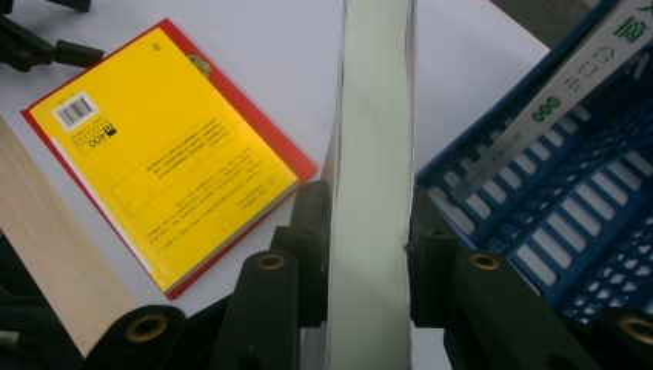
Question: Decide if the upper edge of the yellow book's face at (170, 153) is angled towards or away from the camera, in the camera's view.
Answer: away from the camera

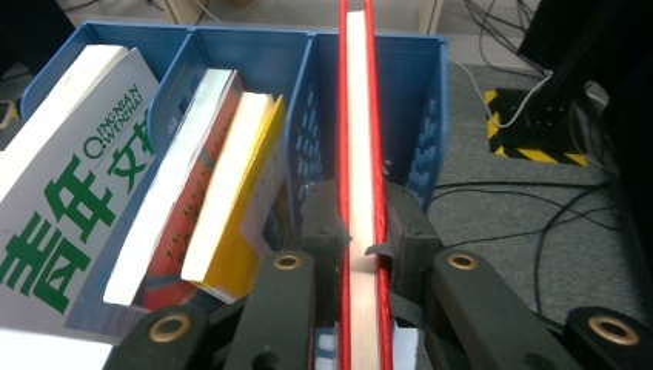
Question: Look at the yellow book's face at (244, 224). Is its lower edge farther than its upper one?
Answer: yes

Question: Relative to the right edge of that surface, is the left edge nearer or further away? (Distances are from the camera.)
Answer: nearer

